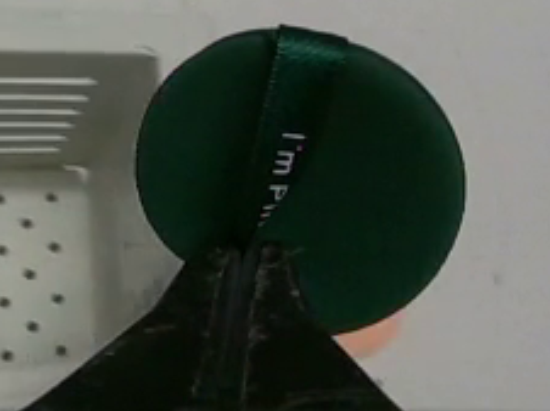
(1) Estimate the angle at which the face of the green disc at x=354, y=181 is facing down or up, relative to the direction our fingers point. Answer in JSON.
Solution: {"direction": "up", "degrees": 33}
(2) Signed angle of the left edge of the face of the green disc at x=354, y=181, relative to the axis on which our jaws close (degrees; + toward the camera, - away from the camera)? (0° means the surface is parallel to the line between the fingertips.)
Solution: 6
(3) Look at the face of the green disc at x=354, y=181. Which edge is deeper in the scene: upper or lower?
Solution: lower
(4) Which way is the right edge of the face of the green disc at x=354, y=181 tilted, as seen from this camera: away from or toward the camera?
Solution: away
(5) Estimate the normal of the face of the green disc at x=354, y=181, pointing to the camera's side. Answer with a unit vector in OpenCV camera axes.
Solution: x=0.09, y=0.36, z=-0.93
